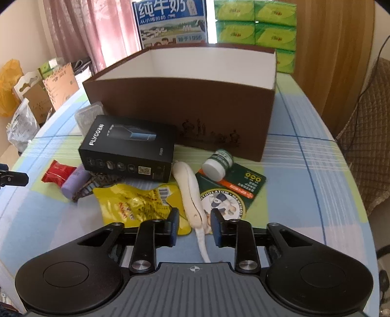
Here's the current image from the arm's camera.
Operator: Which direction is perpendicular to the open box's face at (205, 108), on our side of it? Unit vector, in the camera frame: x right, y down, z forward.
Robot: [-0.39, 0.70, -0.60]
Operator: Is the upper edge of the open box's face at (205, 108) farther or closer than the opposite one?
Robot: closer
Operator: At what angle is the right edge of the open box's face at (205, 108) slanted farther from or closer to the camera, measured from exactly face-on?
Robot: 24° closer to the camera
